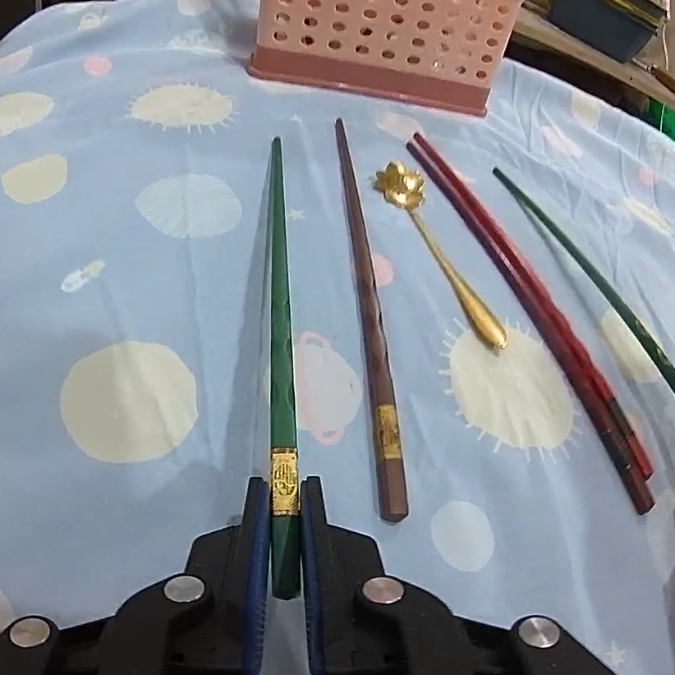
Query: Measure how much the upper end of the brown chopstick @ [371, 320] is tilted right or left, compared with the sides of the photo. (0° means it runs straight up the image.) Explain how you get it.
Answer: Ends: upper [337, 119]; lower [395, 522]
Result: left by 8°
